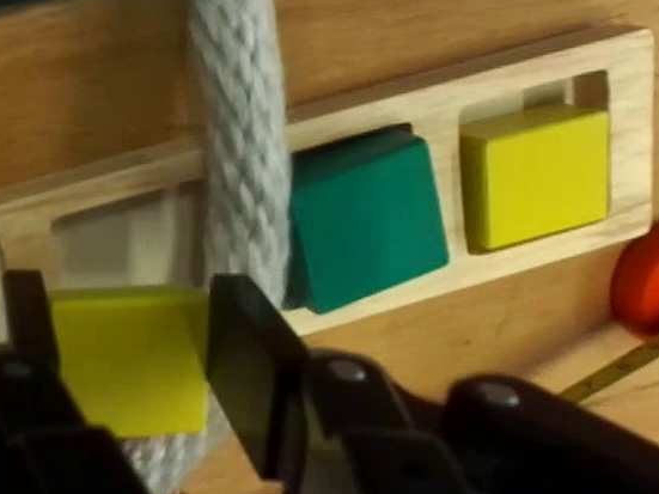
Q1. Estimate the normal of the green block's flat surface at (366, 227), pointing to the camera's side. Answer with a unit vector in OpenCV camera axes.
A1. [0.50, 0.29, -0.82]

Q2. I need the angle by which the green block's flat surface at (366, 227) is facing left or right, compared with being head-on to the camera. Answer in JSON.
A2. {"direction": "right", "degrees": 33}

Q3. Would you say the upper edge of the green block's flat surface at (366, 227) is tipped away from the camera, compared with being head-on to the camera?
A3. no

